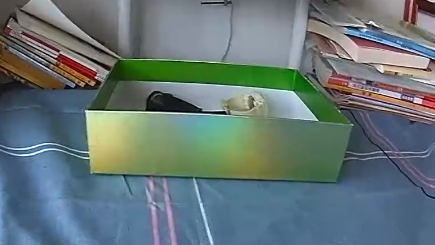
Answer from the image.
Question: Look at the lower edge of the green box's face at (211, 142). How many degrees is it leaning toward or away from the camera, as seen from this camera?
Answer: 29 deg away

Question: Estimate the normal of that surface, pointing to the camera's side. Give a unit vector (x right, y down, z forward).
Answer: x=0.10, y=0.43, z=-0.90

